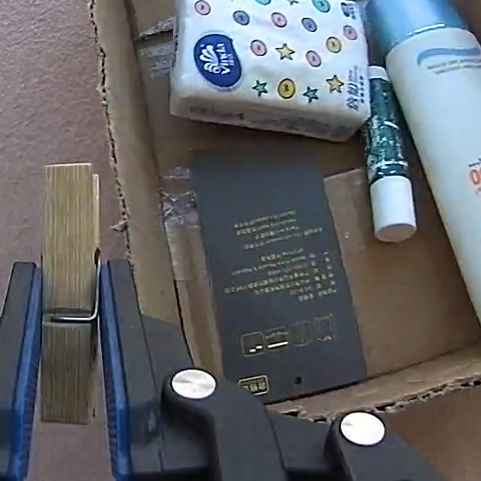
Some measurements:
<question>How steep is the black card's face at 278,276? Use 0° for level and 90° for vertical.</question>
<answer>2 deg</answer>
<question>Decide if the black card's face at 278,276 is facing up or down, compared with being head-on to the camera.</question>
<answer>up</answer>
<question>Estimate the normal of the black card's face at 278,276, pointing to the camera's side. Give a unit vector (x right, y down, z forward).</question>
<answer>x=-0.03, y=-0.24, z=-0.97</answer>
